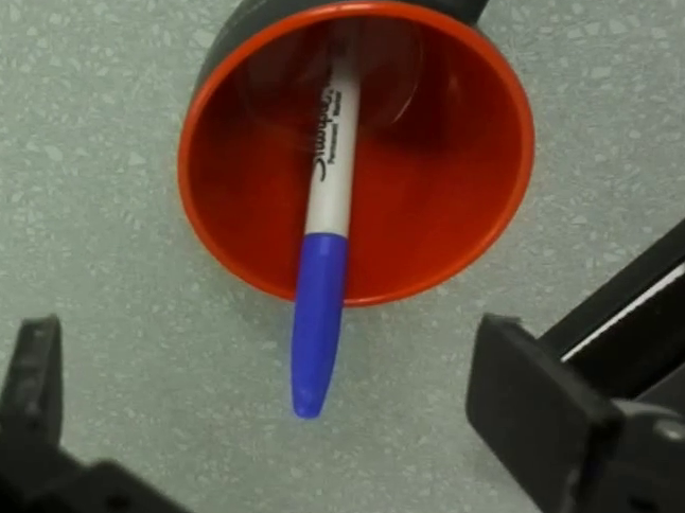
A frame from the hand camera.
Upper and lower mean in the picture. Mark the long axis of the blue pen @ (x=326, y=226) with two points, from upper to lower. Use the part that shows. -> (x=345, y=29) and (x=308, y=418)
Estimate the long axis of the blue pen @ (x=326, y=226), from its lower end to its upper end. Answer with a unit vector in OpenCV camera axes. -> [0.08, -0.95, 0.31]
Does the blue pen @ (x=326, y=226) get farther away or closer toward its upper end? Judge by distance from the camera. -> Farther away.
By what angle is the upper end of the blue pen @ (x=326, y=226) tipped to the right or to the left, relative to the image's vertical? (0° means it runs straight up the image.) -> 5 deg to the right.
